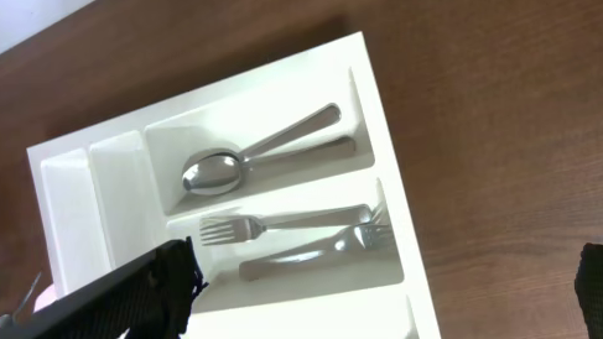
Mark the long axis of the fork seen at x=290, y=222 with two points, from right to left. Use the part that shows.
x=372, y=213 and x=201, y=233
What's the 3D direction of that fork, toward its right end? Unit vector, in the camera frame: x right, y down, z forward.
(0.89, -0.13, -0.44)
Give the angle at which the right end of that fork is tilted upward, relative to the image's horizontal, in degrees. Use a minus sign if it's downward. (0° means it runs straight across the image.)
7
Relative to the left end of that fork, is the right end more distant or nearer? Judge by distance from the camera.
nearer
